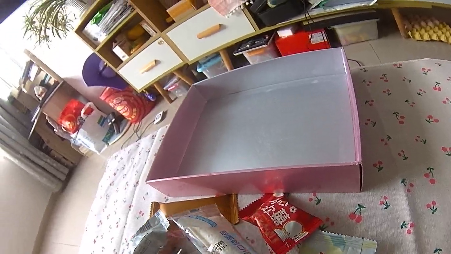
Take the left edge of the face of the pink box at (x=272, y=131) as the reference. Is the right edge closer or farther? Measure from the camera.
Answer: closer
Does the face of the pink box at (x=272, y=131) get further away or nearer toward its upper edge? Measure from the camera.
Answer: further away
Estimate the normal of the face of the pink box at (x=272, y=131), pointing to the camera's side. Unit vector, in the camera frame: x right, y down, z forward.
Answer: x=-0.50, y=-0.64, z=-0.58
